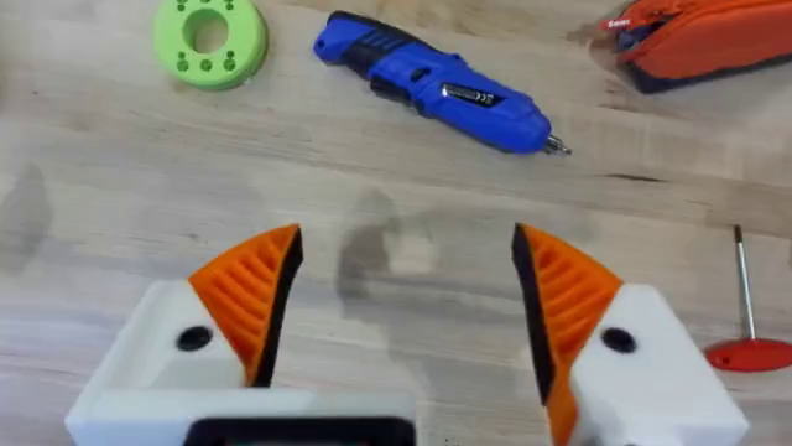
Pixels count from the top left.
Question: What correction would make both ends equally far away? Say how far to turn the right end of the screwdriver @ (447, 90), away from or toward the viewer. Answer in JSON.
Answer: {"turn": "away", "degrees": 4}

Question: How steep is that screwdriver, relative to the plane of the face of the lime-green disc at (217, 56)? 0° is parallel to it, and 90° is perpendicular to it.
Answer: 1°.

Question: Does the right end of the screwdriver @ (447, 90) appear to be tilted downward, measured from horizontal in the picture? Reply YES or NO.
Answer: YES

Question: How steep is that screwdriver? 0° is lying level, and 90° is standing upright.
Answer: 2°.

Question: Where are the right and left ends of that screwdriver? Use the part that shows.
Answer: (569, 154) and (322, 25)

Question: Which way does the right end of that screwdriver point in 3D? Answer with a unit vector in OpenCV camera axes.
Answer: [0.88, 0.47, -0.02]

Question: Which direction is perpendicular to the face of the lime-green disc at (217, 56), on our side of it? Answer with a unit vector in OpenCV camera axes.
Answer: [0.00, -0.02, -1.00]

